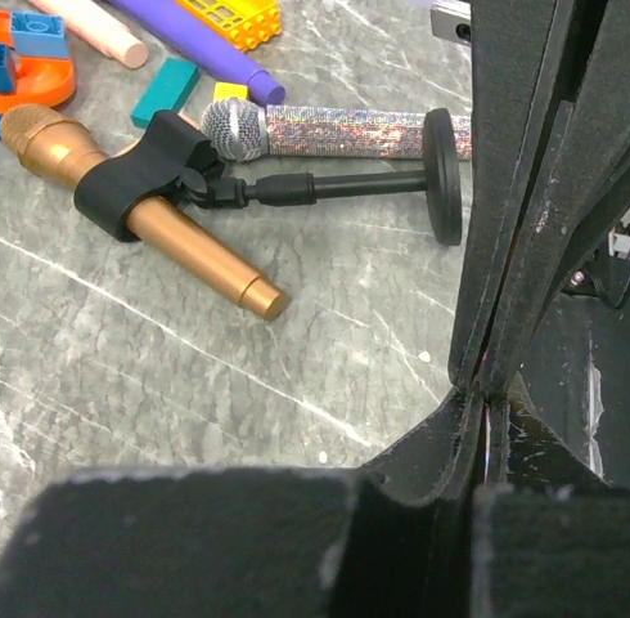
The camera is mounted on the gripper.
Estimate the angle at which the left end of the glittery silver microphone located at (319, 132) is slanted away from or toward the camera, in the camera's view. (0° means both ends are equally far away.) 6° toward the camera
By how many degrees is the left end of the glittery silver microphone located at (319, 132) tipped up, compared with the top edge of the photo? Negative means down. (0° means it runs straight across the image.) 2
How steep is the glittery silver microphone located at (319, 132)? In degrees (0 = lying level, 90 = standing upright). 3°
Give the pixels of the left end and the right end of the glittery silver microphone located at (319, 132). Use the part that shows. (201, 128) and (424, 137)
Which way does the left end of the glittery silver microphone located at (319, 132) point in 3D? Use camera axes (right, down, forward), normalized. (-0.99, 0.08, -0.07)
